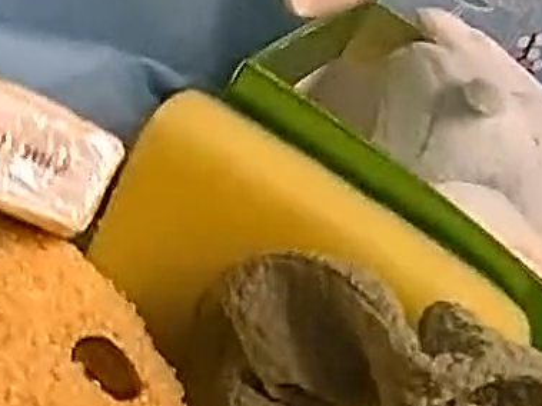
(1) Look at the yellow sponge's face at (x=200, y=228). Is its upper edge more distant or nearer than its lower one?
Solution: nearer
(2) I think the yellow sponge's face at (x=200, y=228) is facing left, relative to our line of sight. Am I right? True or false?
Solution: true
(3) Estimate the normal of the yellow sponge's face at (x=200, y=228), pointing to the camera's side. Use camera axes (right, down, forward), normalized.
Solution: x=-0.27, y=0.26, z=-0.93
